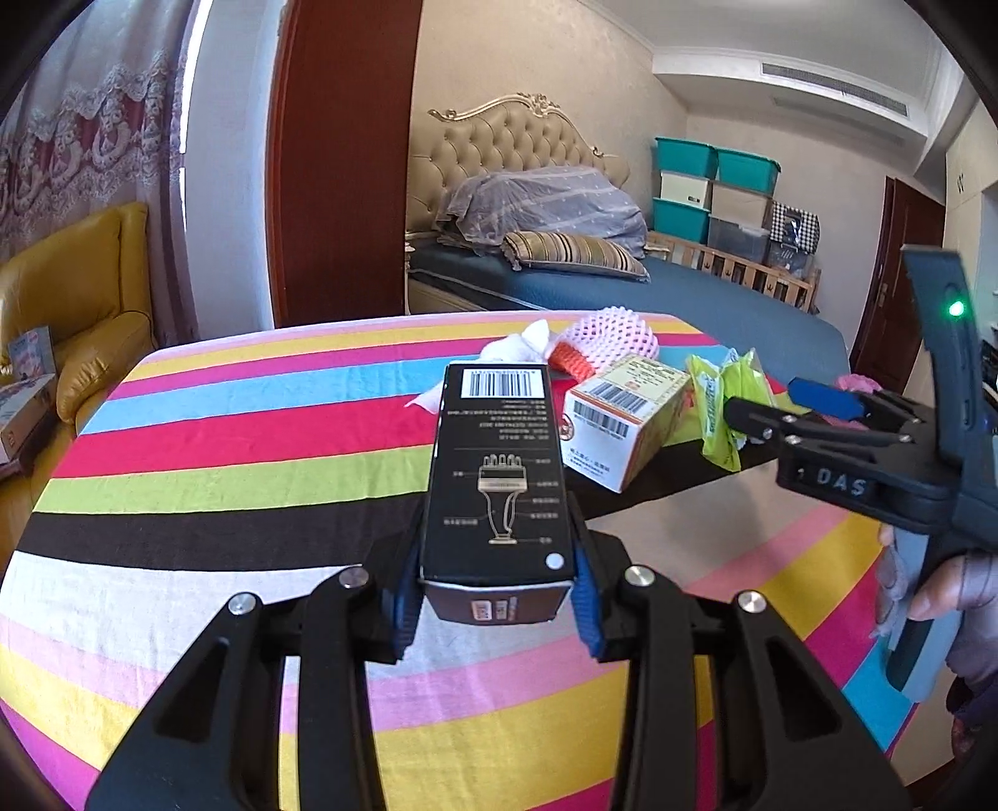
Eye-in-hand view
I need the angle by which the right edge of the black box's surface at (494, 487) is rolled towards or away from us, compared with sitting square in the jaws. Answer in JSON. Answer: {"direction": "away", "degrees": 1}
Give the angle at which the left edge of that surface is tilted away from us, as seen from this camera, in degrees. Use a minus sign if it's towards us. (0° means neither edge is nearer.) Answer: -1
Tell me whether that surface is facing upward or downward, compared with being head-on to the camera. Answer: Up.
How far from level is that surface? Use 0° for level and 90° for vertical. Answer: 14°.
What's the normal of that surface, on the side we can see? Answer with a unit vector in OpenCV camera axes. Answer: (0.03, -0.70, -0.72)
